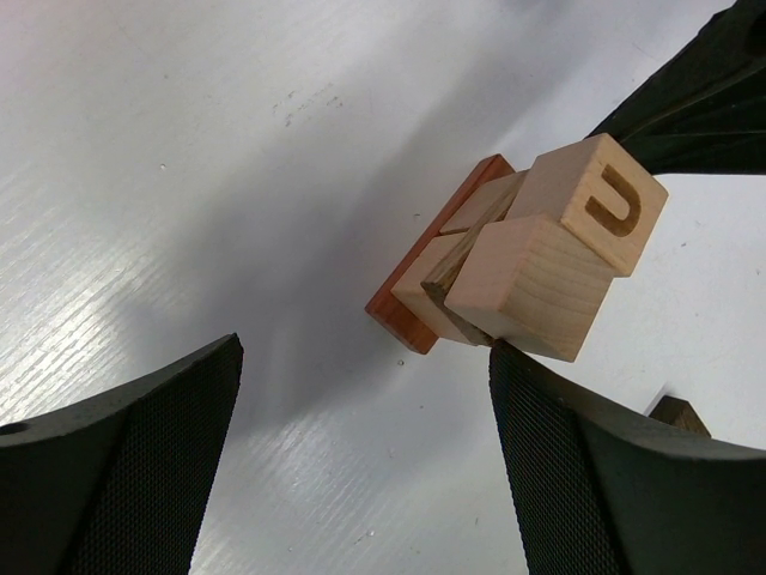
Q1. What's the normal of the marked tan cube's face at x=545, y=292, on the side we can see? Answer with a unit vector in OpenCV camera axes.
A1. (0.32, 0.00, -0.95)

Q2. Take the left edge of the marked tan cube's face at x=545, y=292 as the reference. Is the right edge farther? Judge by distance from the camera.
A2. Yes.

